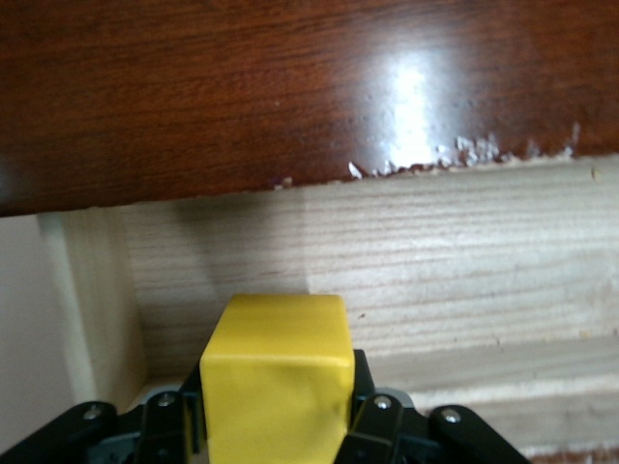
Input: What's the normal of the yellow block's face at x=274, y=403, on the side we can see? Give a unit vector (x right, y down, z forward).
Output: (0.01, 0.22, -0.98)
